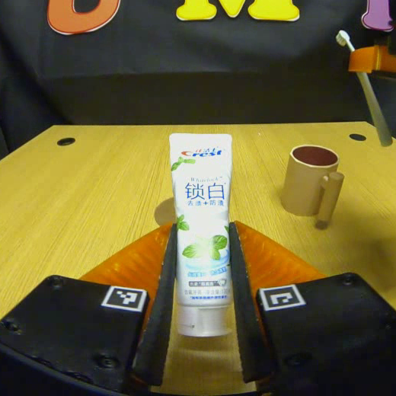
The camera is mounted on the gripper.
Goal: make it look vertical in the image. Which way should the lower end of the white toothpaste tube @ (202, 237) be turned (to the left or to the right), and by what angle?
Turn it 1 degree to the left.

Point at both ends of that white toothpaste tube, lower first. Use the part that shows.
(205, 338) and (201, 133)

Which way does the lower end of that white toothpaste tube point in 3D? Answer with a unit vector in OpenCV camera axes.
(0.01, 0.99, -0.11)

